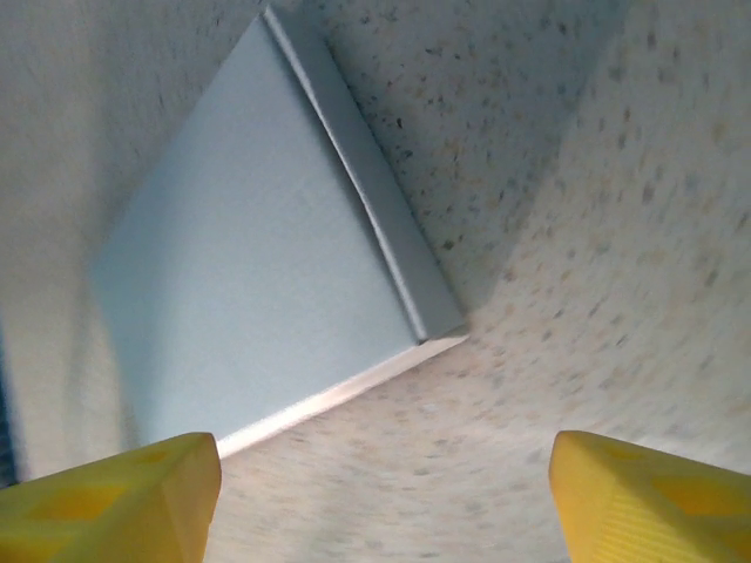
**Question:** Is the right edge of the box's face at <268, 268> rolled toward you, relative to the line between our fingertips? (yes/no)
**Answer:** Yes.

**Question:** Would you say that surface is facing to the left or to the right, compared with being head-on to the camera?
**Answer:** To the left.

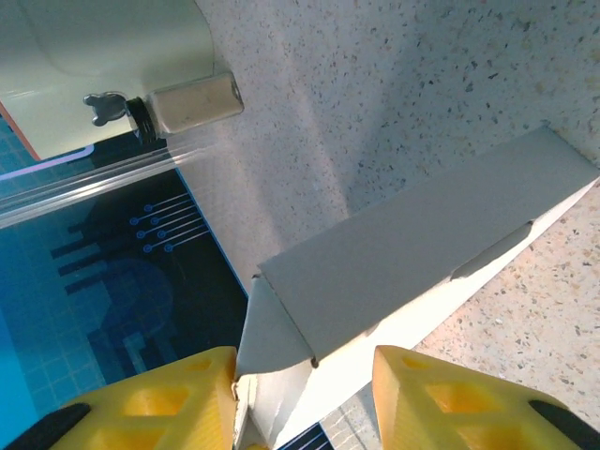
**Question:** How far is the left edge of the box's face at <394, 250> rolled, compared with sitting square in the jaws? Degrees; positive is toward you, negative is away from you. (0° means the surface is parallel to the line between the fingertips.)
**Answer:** 7

